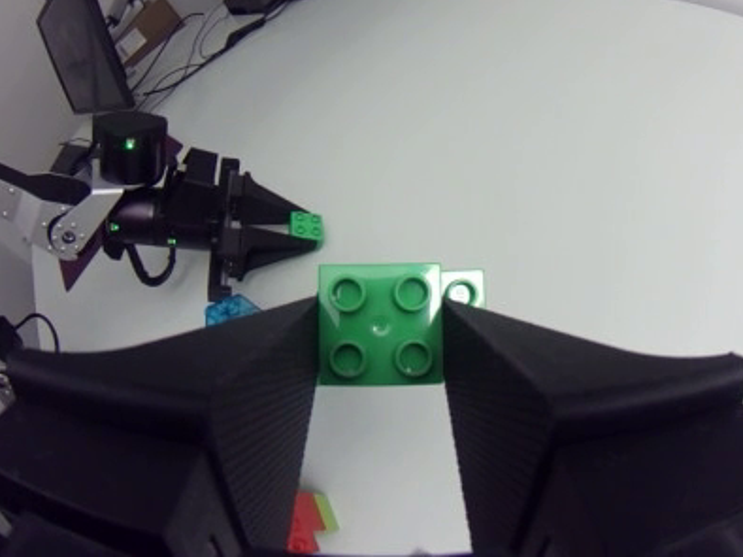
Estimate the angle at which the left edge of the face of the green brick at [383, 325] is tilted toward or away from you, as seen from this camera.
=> Toward by 2 degrees
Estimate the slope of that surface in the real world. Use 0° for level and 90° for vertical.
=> 38 degrees
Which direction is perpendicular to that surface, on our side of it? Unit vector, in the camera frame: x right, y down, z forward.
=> x=0.00, y=0.02, z=-1.00
